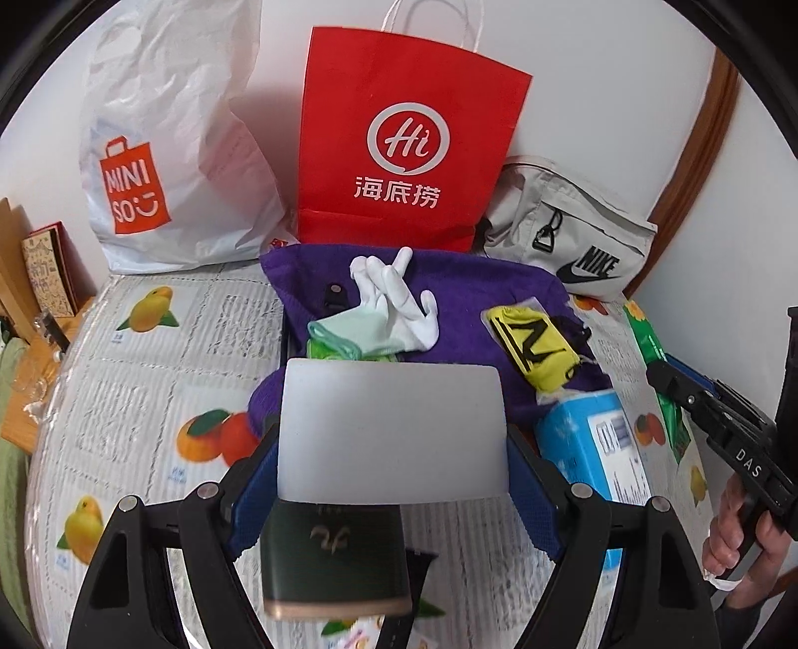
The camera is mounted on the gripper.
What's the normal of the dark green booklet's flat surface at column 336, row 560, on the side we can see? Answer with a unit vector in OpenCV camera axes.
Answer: (0.21, -0.64, -0.74)
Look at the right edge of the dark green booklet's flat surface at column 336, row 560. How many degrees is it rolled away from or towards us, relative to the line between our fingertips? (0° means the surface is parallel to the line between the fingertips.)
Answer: away by 11 degrees
